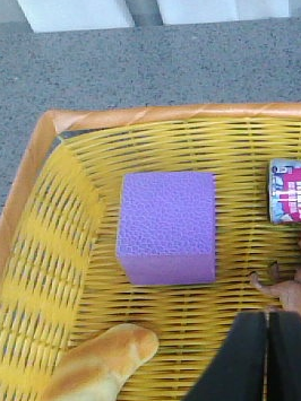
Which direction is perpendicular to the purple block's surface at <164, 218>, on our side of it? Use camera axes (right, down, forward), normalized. [-0.14, -0.46, -0.88]
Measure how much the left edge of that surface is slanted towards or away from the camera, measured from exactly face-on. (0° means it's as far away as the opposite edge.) 8 degrees away from the camera
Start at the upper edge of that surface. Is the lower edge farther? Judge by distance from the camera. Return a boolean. false
